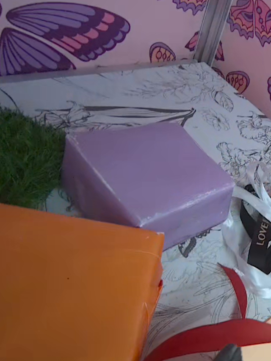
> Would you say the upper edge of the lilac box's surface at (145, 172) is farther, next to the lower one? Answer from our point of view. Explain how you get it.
Normal (right, down, forward): [0.11, -0.67, -0.73]
Result: yes
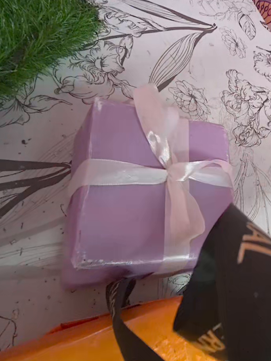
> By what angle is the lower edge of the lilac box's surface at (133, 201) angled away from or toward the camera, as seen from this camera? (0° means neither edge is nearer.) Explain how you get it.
Normal (right, down, forward): [0.19, -0.36, -0.91]
Result: 18° toward
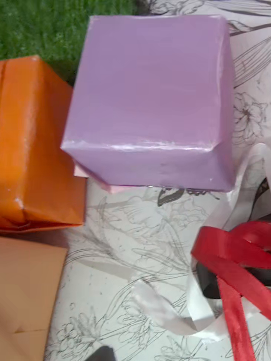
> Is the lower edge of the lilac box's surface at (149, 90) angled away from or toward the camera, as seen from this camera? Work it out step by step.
Normal (right, down, forward): [-0.42, -0.37, -0.83]
Result: toward
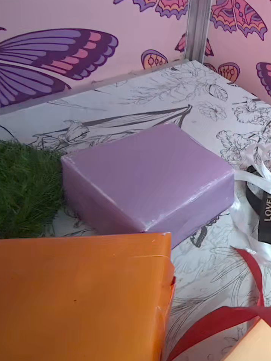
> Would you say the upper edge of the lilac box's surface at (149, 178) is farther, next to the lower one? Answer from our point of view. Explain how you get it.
Normal (right, down, forward): [-0.04, -0.67, -0.74]
Result: yes
